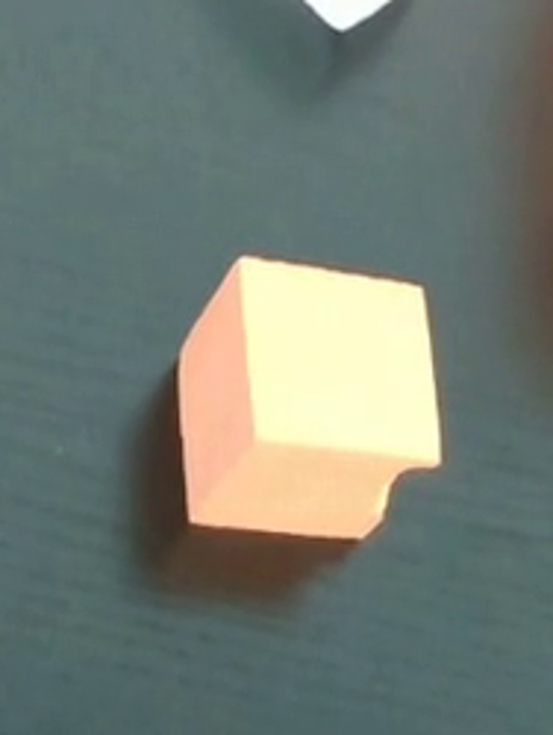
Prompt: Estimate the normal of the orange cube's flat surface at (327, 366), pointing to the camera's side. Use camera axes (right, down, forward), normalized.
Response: (0.36, -0.48, -0.80)

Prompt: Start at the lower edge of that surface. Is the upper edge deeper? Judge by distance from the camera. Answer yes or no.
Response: Yes

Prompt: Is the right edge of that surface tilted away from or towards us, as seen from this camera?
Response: Away from us

